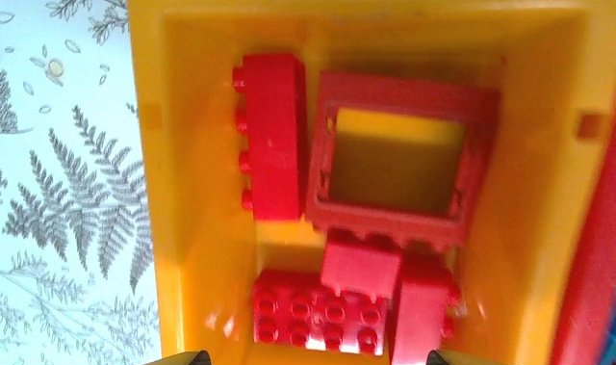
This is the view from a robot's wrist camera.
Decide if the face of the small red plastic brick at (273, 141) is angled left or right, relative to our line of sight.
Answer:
left
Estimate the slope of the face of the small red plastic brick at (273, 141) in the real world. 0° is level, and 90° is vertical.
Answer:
2 degrees
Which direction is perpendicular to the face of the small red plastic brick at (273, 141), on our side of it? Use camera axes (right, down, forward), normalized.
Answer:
[-0.16, 0.19, -0.97]
